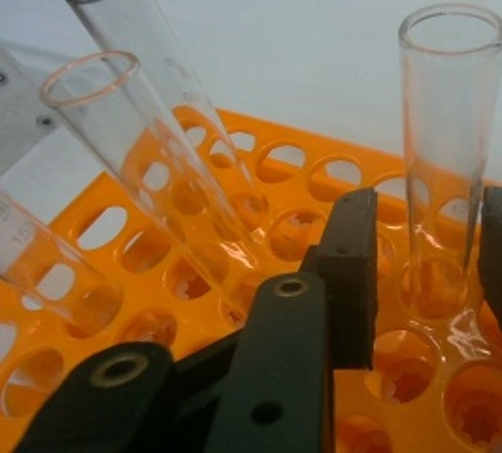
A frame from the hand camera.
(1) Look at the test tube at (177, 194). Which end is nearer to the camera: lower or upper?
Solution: the upper end
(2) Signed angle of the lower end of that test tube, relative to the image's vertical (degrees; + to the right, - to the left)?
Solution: 38
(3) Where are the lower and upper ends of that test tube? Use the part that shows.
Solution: (260, 301) and (73, 61)
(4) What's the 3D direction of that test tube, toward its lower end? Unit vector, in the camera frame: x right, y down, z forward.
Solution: (0.33, 0.57, 0.75)
